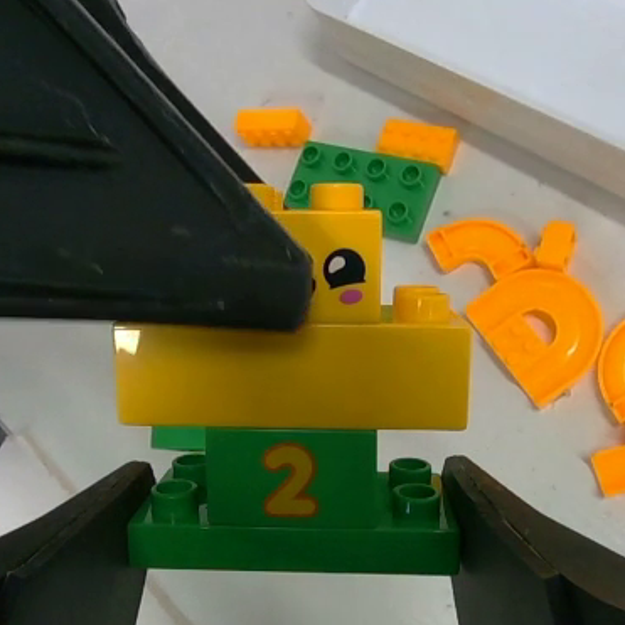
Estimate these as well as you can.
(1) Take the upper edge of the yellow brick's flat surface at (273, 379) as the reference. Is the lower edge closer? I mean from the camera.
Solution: nope
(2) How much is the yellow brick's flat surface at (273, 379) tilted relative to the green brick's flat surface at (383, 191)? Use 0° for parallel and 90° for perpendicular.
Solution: 26 deg
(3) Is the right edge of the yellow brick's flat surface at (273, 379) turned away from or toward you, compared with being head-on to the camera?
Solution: toward
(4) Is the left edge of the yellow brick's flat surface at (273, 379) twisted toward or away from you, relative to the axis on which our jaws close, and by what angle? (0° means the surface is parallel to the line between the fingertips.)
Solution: 4 deg away
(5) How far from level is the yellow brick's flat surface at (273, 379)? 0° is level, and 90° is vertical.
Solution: 26 deg
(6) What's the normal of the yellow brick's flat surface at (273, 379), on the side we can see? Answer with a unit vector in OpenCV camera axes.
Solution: x=-0.09, y=0.07, z=-0.99
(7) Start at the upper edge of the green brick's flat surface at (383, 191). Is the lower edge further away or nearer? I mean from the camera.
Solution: nearer
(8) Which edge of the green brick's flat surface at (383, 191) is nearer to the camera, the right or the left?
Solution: right
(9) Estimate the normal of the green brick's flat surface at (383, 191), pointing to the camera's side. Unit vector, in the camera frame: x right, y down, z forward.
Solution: x=-0.39, y=-0.25, z=-0.89
